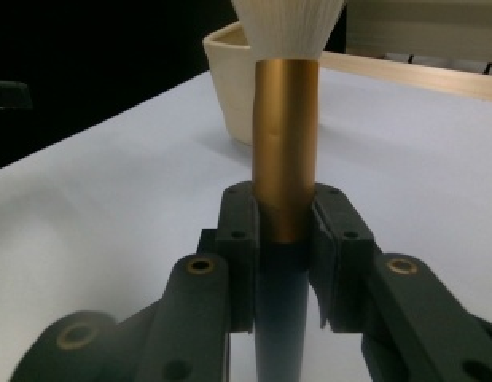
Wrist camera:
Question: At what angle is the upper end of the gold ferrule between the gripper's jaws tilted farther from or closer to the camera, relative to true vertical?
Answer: Farther by 24 degrees.

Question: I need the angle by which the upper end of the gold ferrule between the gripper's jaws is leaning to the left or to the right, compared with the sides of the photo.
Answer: 0 degrees.

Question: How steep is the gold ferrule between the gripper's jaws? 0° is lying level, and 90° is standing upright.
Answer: 64 degrees.

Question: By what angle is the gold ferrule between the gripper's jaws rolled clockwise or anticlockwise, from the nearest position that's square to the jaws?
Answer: Anticlockwise by 1 degree.

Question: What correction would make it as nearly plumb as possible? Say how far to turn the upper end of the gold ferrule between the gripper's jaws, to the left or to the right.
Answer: Turn it left by 11 degrees.

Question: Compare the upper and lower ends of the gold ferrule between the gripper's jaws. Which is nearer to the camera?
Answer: Upper.

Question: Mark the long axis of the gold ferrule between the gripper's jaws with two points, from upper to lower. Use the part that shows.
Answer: (284,59) and (283,242)

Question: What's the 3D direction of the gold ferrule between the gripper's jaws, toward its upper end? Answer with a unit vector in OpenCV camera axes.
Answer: x=-0.02, y=-0.96, z=-0.27

